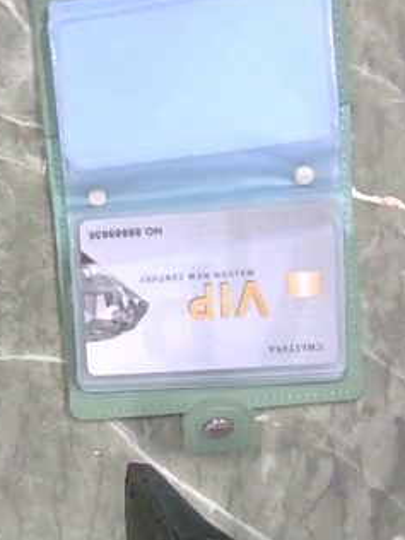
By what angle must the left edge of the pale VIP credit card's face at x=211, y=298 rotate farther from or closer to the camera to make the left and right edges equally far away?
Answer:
turn it 6° farther from the camera
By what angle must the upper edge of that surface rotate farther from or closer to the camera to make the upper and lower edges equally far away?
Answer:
turn it 2° closer to the camera
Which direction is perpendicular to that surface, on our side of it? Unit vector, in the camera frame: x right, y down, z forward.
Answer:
x=0.09, y=-0.07, z=-0.99
